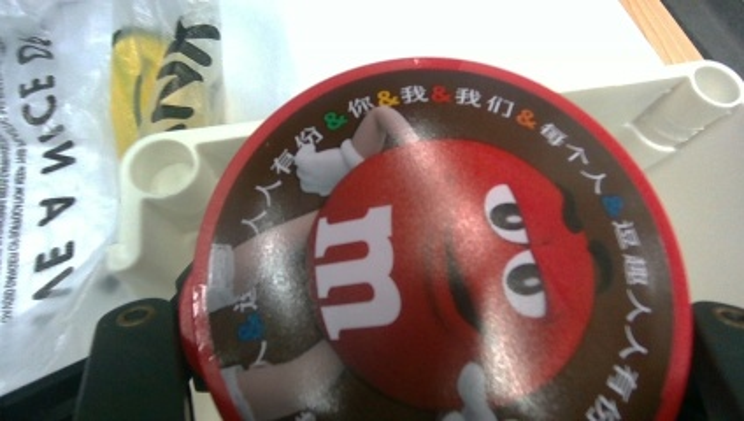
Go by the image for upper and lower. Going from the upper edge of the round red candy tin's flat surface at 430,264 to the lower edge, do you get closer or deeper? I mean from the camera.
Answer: Closer
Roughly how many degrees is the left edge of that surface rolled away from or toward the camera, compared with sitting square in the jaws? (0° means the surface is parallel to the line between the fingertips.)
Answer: Away by 1 degree
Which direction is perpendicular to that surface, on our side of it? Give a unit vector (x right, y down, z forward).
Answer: [-0.01, -0.28, -0.96]
